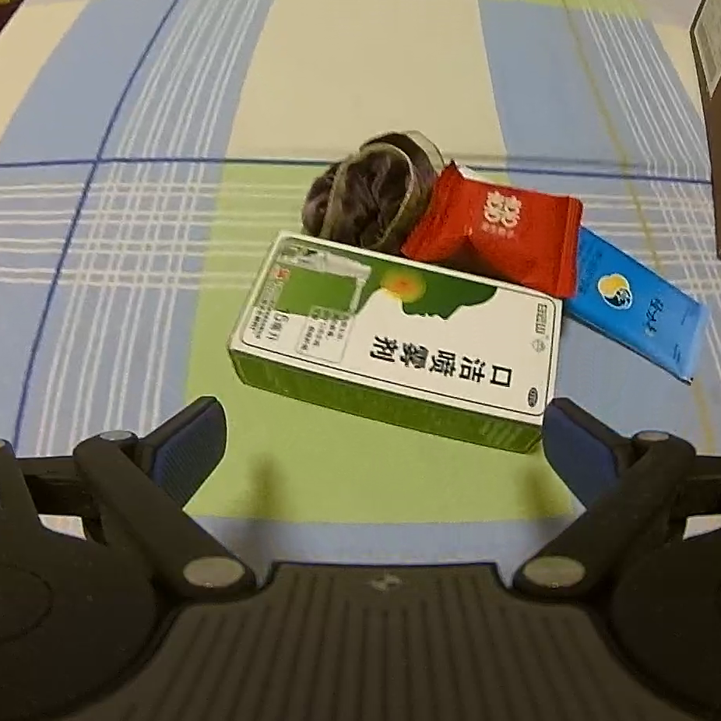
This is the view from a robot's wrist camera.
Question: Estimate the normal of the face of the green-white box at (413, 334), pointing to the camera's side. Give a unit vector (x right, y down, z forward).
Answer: (0.03, -0.42, -0.91)

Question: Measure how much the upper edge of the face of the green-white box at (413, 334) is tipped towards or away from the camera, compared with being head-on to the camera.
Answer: away from the camera by 28°

